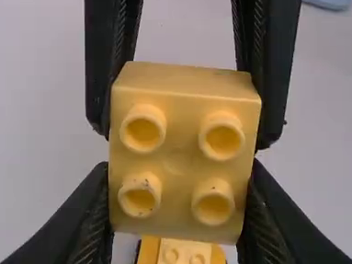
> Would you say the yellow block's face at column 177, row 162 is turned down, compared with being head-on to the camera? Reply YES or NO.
YES
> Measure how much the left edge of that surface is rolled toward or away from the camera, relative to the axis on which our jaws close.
Away by 2°.
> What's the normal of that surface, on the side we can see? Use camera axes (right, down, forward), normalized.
x=-0.04, y=0.44, z=-0.90
